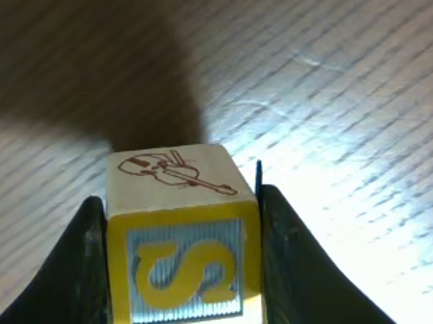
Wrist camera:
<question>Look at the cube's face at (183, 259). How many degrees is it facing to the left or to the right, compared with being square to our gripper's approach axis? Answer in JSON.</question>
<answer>{"direction": "right", "degrees": 6}</answer>
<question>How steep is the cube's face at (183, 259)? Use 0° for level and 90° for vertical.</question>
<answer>11 degrees</answer>
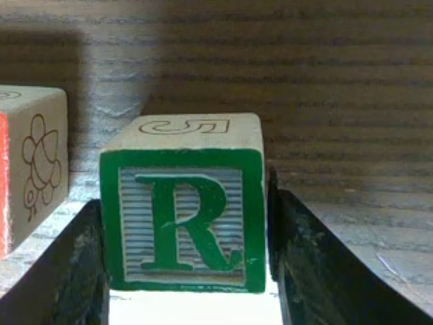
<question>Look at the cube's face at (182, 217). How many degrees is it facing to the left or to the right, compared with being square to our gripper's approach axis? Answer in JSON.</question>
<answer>{"direction": "left", "degrees": 7}</answer>
